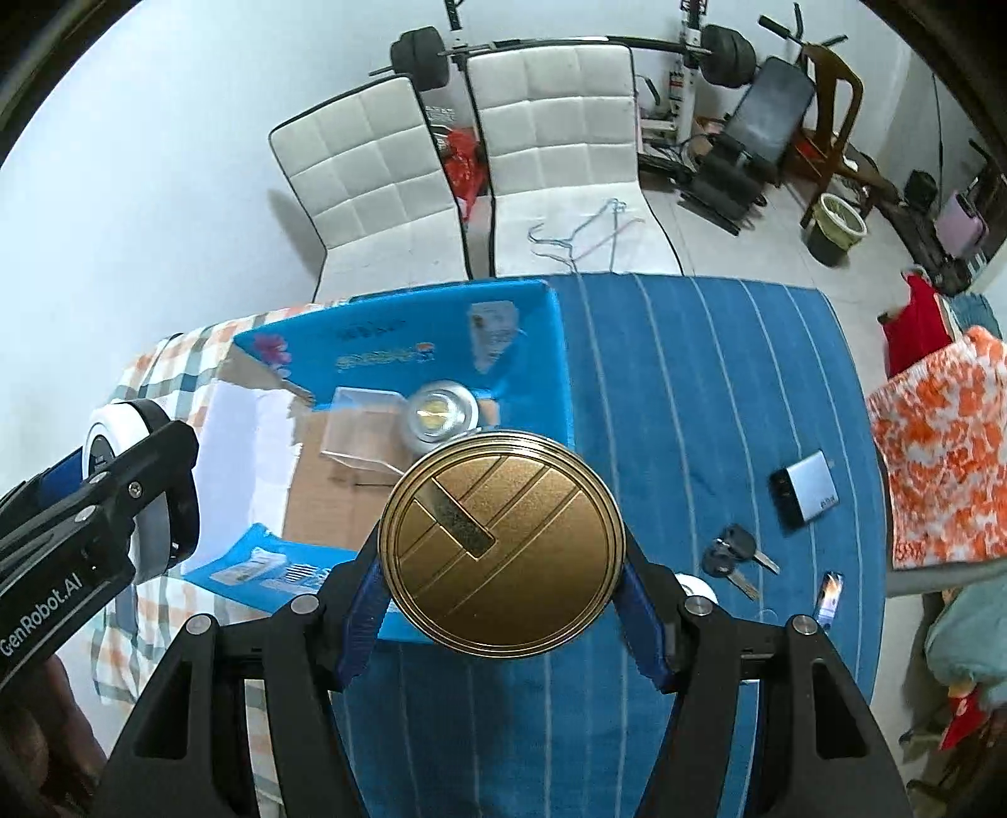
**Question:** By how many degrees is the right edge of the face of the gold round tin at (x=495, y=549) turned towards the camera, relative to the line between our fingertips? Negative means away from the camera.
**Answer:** 2

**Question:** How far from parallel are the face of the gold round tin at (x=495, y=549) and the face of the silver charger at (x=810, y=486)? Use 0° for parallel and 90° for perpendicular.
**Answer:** 16°.

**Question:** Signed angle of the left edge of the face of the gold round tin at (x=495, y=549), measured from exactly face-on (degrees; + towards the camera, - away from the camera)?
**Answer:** -2

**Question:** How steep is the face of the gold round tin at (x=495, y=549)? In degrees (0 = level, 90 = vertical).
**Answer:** 16°.

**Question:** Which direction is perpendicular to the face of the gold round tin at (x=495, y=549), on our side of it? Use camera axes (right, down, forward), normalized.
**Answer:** (-0.01, -0.14, -0.99)

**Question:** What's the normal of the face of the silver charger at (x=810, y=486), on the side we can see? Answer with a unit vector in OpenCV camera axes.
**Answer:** (-0.17, -0.37, -0.92)

